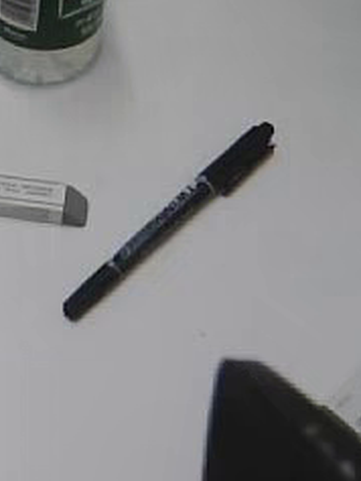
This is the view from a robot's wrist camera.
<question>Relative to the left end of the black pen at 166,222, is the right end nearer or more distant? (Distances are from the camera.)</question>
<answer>More distant.</answer>
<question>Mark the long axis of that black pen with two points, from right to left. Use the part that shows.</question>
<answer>274,128 and 63,313</answer>
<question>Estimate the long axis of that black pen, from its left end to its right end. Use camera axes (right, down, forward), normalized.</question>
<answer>(0.62, -0.57, 0.54)</answer>
